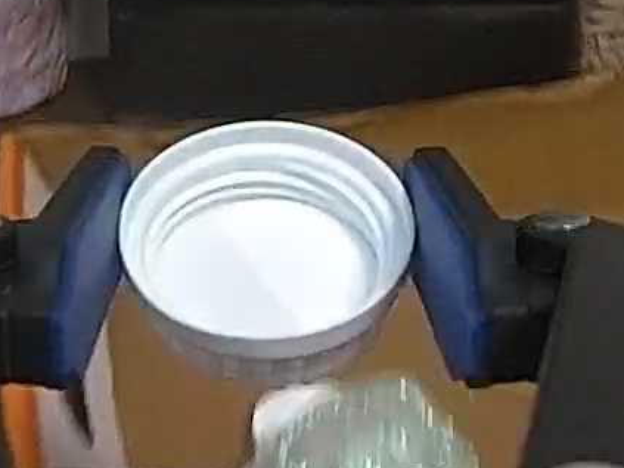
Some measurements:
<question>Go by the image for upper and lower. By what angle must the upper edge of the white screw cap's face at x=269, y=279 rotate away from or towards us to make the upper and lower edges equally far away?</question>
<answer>turn it towards us by 23 deg</answer>
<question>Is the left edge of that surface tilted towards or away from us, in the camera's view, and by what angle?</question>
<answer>0 deg</answer>
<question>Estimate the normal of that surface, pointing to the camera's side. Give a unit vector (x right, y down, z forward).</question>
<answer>[0.03, -0.43, -0.90]</answer>
